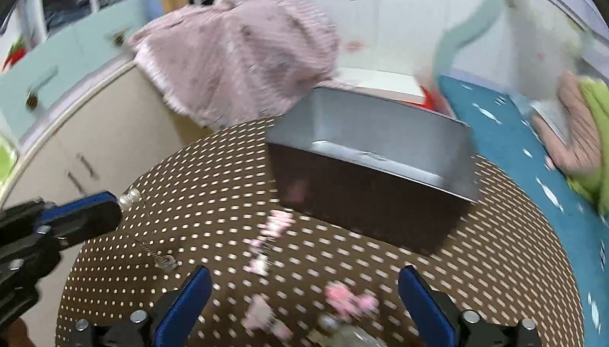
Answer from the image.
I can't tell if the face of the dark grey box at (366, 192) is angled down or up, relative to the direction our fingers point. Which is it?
down
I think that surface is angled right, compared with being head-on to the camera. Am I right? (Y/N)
N
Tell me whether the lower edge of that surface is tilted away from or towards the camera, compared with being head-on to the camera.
away
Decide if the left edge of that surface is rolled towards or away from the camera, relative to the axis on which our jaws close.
away
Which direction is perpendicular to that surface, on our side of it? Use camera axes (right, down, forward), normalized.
x=-0.43, y=0.65, z=-0.62
